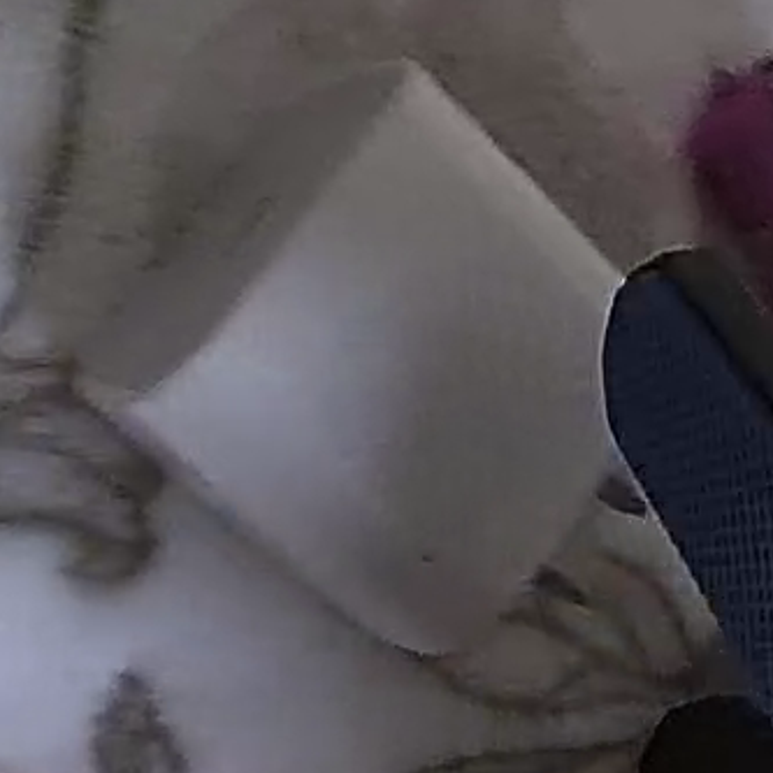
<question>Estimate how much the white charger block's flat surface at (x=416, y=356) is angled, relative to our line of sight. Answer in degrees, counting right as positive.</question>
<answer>30</answer>
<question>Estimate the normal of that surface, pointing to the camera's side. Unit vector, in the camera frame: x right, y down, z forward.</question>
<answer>[0.48, 0.08, -0.88]</answer>
